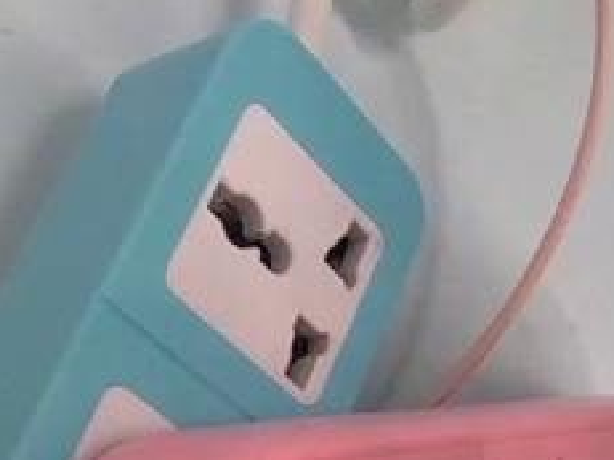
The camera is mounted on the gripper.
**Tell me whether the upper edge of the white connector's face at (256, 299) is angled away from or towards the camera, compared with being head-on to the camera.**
away

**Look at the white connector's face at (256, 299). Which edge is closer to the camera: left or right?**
left

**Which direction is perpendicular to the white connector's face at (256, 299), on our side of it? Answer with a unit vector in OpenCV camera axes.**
[0.68, -0.16, -0.72]

